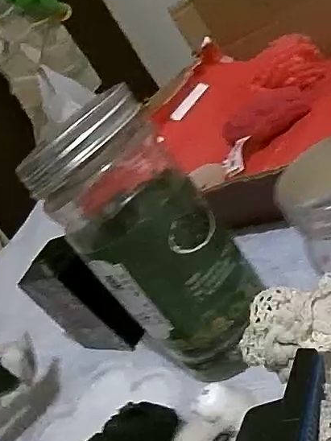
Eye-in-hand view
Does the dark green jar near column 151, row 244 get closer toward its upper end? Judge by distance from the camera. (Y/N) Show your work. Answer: Ends: upper column 68, row 112; lower column 244, row 369
Axis, lower to upper (right, down, forward): x=-0.53, y=-0.80, z=-0.28
Result: Y
